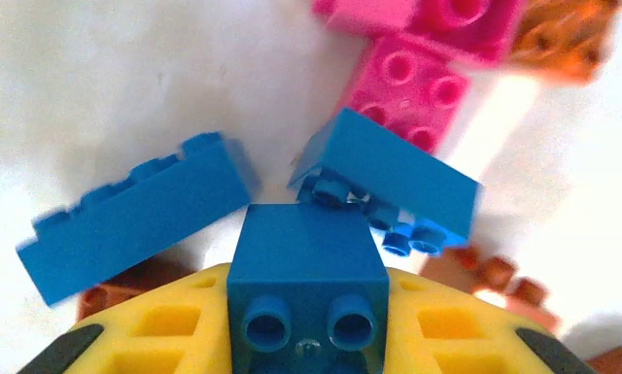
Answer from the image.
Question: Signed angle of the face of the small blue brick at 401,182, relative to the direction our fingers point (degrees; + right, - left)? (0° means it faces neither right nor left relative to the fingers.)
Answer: 17

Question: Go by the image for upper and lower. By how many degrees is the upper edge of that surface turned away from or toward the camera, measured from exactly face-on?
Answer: 6 degrees away from the camera.

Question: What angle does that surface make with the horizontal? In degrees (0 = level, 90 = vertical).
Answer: 22 degrees.

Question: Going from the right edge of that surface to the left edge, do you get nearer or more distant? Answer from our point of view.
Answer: Nearer.

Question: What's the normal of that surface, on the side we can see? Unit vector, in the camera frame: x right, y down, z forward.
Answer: [0.25, -0.08, -0.97]

